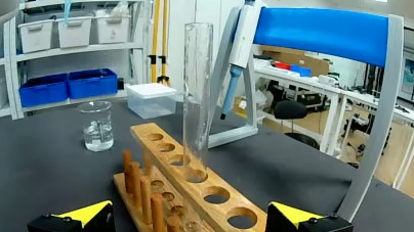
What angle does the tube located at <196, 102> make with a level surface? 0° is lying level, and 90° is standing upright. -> 88 degrees.
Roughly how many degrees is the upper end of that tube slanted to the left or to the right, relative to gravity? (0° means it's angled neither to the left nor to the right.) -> Left by 1 degree.
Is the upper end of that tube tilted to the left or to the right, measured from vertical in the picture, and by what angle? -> Right by 2 degrees.
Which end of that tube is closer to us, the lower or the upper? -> Upper.
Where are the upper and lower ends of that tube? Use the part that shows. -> <199, 23> and <194, 182>
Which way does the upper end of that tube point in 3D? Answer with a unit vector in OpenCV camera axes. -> (0.05, -0.93, -0.36)
